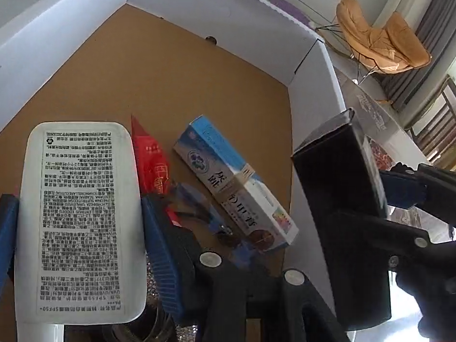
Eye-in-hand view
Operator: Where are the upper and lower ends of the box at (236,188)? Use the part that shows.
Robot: (186,127) and (282,251)
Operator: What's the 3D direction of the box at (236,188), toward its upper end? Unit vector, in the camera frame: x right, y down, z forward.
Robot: x=-0.64, y=-0.76, z=0.02
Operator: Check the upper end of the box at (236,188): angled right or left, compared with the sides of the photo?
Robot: left
